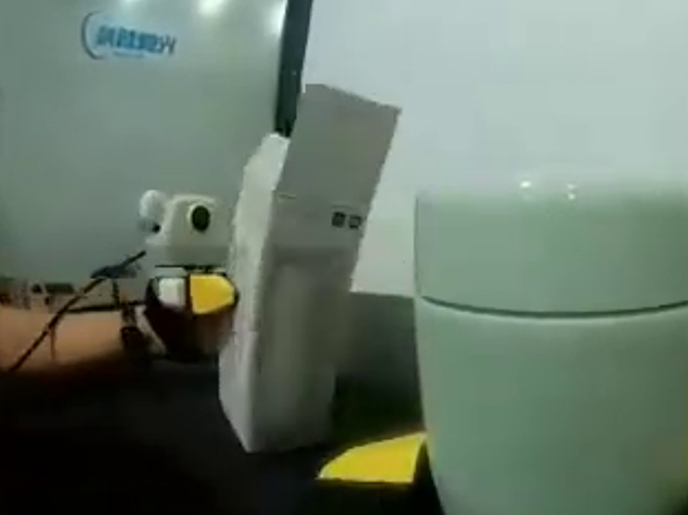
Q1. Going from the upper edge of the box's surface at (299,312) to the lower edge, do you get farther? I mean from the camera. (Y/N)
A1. Y

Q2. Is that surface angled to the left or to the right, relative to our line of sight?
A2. To the right.

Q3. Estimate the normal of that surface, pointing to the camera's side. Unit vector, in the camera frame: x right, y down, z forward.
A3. (0.25, 0.35, -0.90)

